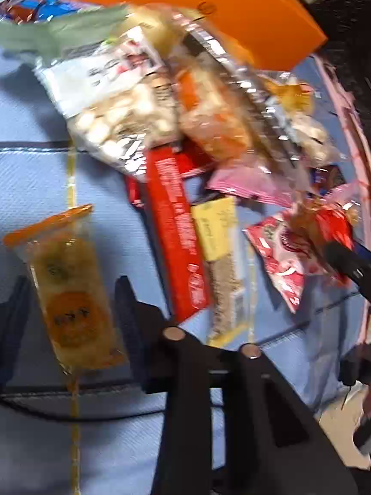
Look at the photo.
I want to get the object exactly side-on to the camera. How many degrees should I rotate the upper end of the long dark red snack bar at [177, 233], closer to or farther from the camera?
Turn it 13 deg farther from the camera
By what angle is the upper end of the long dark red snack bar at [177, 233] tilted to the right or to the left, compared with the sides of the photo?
13 deg left
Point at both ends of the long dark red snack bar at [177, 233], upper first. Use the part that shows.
[154, 148] and [192, 319]
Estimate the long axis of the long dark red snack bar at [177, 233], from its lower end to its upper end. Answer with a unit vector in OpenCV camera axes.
[-0.21, -0.94, -0.26]
